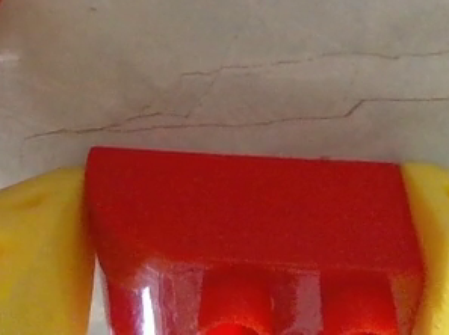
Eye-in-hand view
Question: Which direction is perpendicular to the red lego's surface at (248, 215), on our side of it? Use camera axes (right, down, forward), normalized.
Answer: x=0.01, y=-0.60, z=-0.80

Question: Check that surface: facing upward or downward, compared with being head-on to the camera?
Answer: Up.

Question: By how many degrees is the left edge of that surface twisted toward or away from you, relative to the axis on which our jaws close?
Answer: 2° toward.

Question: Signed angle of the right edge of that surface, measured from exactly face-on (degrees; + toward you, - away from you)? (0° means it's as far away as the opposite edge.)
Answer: -3

